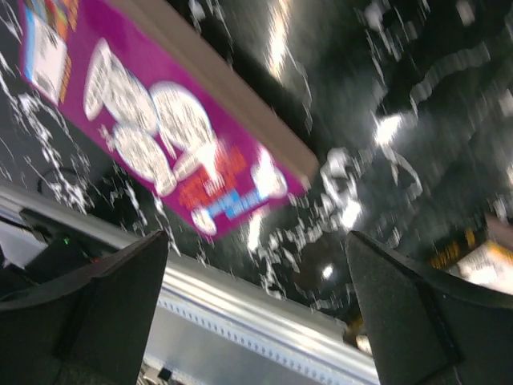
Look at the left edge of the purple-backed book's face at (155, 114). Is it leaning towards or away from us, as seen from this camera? away
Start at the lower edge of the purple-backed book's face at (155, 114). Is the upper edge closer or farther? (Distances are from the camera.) closer
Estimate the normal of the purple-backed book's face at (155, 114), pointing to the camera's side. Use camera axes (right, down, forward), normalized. (-0.42, 0.65, -0.63)
